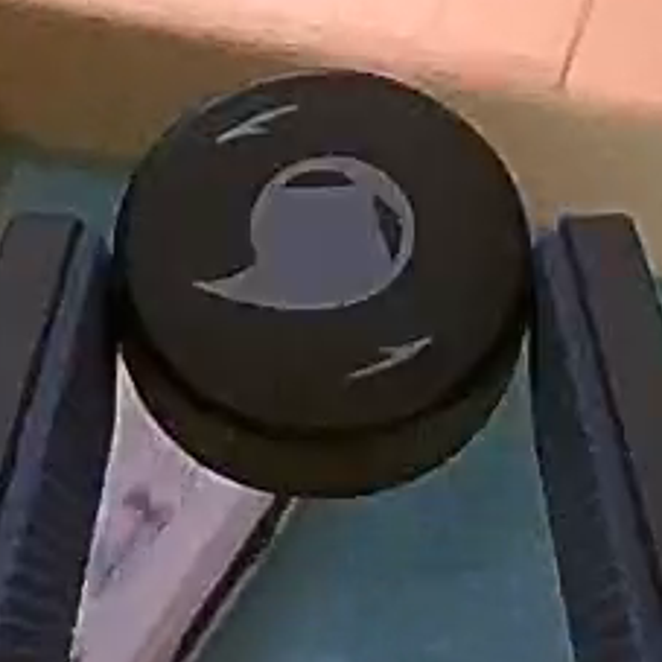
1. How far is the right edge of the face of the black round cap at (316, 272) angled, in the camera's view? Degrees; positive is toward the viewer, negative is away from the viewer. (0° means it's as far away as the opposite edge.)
4
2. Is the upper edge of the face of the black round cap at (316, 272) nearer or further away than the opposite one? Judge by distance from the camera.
Further away.
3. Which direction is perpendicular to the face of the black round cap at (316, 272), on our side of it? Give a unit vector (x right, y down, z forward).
(-0.06, -0.35, -0.93)
